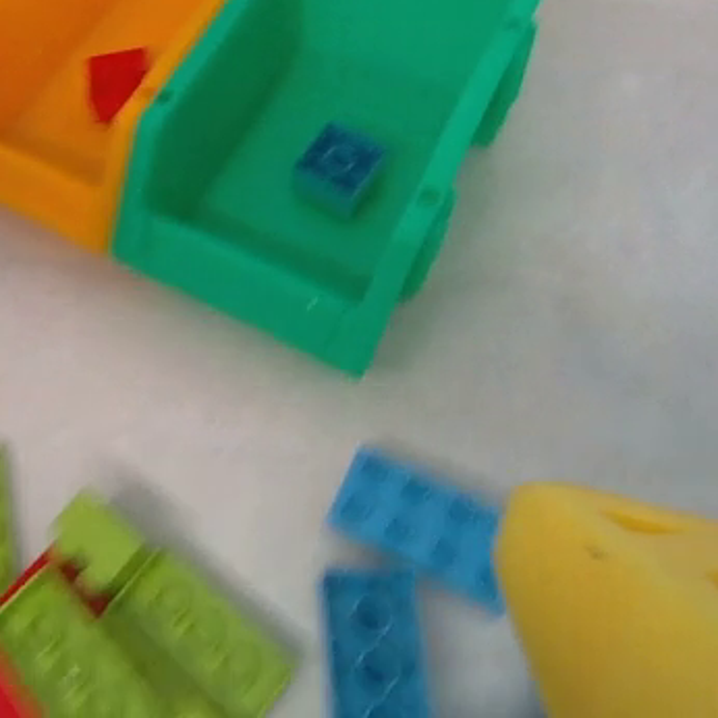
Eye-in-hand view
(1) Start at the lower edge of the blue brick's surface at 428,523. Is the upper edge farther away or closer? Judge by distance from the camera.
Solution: farther away
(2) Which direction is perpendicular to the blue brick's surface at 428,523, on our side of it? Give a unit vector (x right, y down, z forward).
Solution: [0.04, -0.40, -0.91]
